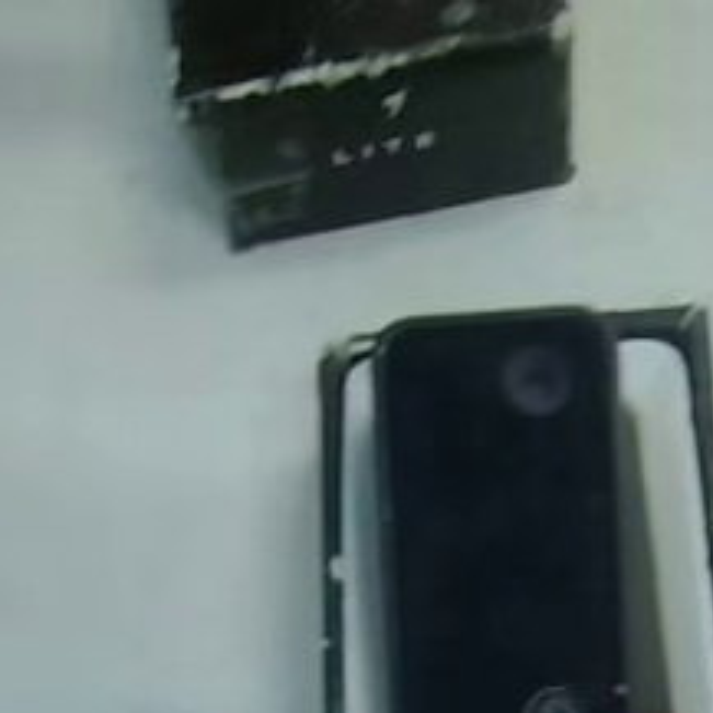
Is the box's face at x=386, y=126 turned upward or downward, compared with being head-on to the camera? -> downward
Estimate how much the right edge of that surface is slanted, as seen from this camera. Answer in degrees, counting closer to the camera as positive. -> -7
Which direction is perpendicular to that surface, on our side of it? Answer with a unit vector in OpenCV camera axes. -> x=0.09, y=0.77, z=-0.63
